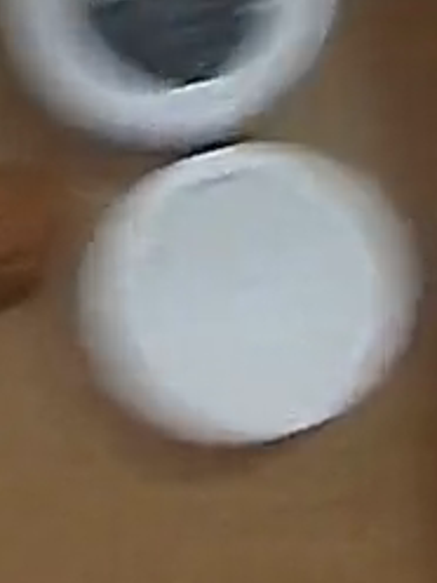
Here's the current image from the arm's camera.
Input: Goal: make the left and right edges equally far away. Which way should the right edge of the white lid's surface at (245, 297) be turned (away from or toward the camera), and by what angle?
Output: turn it 2 degrees away from the camera
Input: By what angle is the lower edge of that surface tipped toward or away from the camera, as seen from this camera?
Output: 3 degrees toward the camera
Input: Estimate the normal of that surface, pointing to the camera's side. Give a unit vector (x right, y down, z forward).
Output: x=-0.06, y=-0.05, z=-1.00
